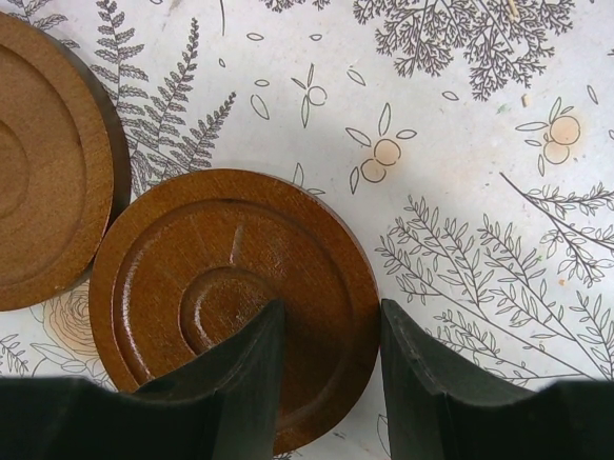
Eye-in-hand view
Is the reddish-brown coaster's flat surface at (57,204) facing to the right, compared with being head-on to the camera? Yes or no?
No
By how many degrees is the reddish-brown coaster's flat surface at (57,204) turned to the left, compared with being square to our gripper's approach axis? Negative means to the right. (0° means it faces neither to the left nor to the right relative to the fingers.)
12
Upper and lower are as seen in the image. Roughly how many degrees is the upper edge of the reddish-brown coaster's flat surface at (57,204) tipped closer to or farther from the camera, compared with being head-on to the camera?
Closer by 3°
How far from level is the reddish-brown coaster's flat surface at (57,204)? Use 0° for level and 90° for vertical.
5°
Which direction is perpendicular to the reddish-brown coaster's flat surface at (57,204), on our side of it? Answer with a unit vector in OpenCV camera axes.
(-0.24, 0.07, -0.97)
